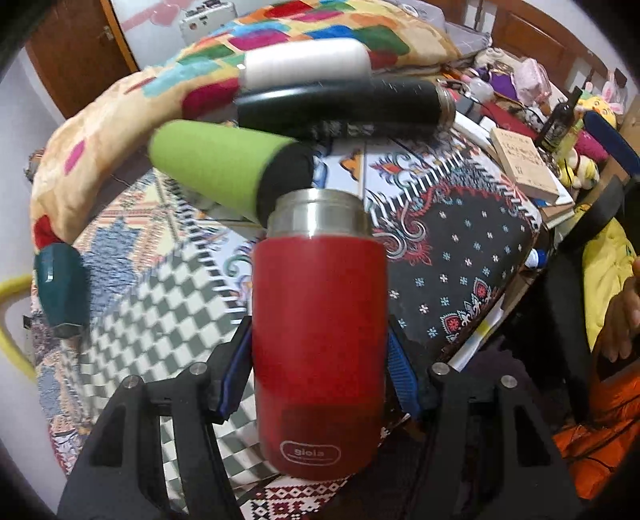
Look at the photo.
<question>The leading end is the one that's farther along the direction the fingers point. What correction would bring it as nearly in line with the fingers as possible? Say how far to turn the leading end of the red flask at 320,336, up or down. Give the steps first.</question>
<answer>Ends: upper 321,189; lower 320,480
Axis, lower to upper (right, down, forward): [0.00, -0.99, 0.15]
Fingers: [-0.01, -0.27, 0.96]
Result: turn it down by 66°</answer>
